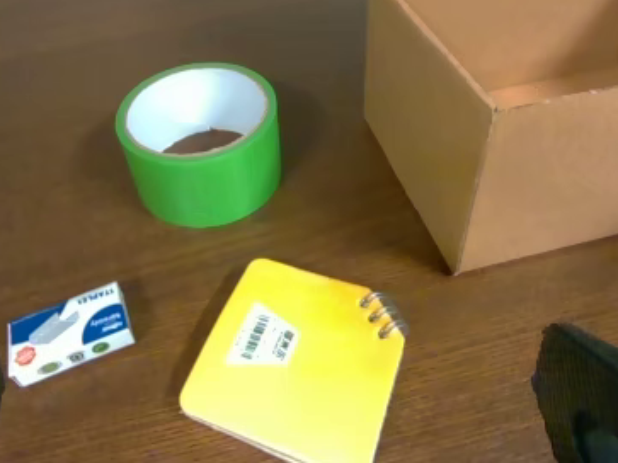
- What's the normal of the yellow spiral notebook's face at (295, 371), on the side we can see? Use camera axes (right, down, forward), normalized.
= [-0.05, -0.61, -0.79]
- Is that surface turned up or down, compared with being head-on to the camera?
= up
